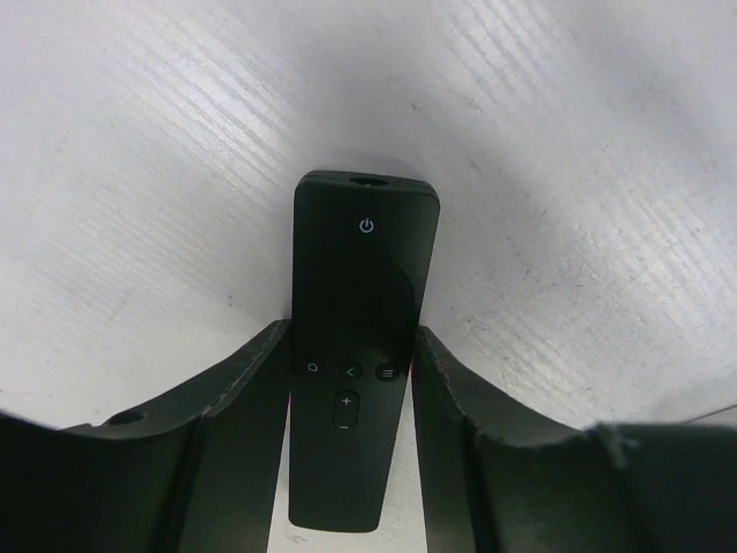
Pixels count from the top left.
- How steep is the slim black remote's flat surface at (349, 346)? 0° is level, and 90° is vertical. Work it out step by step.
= Normal (right, down, forward): (-0.01, 0.46, -0.89)
Up: (-0.05, 0.49, -0.87)
Result: 3 degrees
